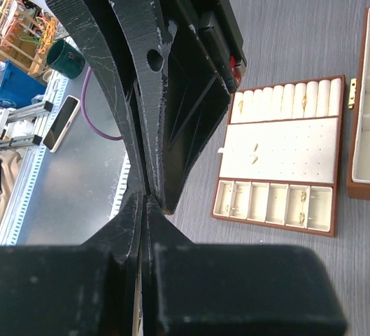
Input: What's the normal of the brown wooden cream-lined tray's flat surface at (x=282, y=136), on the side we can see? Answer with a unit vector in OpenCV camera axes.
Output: [-0.48, -0.33, -0.81]
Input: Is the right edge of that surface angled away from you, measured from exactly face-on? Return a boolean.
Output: false
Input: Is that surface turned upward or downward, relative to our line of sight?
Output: up
